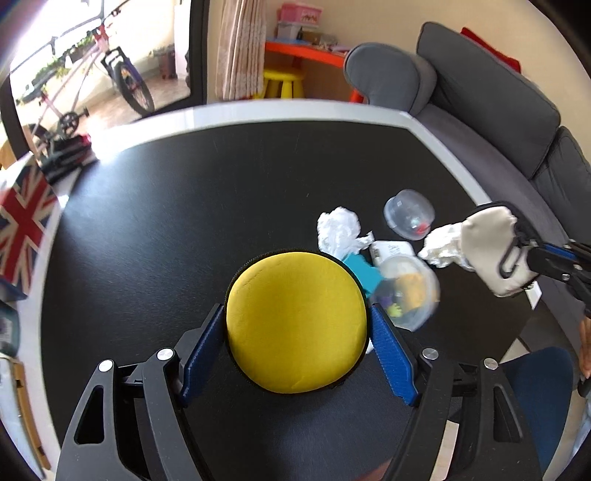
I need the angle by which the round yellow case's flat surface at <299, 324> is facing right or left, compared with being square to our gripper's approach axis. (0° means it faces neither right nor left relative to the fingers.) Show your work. Normal (right, down, forward): (0.08, -0.39, -0.92)
Fingers: (0.00, -0.22, 0.98)
Result: right by 6 degrees
